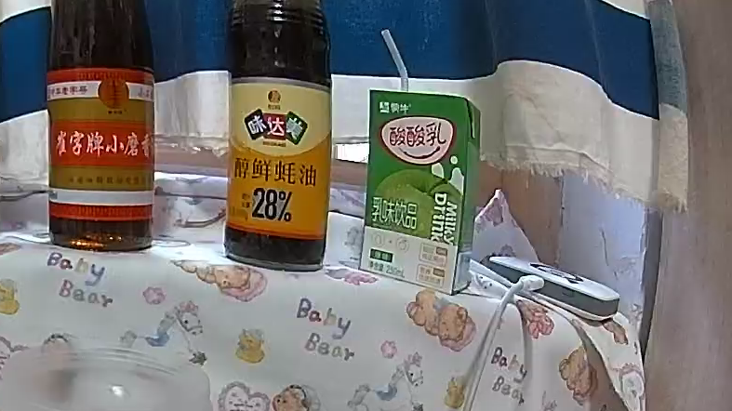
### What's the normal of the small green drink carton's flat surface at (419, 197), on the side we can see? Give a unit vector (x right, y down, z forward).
x=-0.40, y=-0.04, z=-0.92

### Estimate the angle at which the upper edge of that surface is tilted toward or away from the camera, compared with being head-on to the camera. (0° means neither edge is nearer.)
away from the camera by 3°

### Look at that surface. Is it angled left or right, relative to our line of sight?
left

